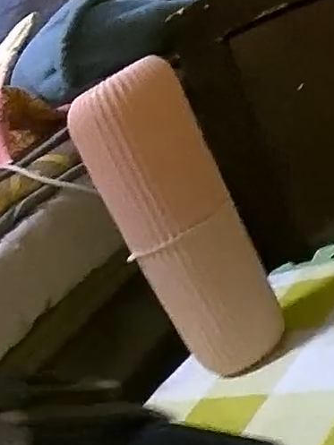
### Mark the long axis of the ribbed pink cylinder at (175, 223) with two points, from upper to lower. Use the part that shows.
(102, 81) and (257, 366)

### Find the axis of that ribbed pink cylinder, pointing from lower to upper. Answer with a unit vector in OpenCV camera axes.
(-0.51, -0.84, -0.20)

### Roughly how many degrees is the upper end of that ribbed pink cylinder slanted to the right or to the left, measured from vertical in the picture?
left by 29°

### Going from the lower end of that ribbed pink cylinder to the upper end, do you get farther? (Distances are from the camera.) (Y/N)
N

